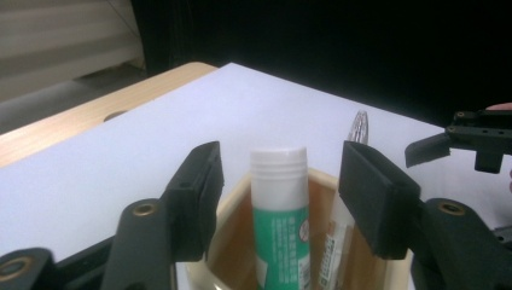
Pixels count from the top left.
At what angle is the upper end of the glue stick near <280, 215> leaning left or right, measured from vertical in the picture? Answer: 3° left
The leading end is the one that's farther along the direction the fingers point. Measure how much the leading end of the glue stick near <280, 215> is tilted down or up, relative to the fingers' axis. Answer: 70° up
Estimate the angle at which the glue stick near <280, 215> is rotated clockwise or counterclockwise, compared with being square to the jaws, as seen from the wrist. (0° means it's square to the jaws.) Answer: 3° counterclockwise
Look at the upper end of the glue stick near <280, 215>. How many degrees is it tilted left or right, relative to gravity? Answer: 19° left
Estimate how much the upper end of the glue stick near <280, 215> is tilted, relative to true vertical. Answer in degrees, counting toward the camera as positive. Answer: -37
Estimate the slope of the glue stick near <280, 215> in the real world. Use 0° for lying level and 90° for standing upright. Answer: 50°
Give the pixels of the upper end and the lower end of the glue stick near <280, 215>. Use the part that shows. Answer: <277, 149> and <283, 289>
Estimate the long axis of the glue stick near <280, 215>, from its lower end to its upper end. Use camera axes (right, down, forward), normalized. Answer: [-0.04, -1.00, 0.02]
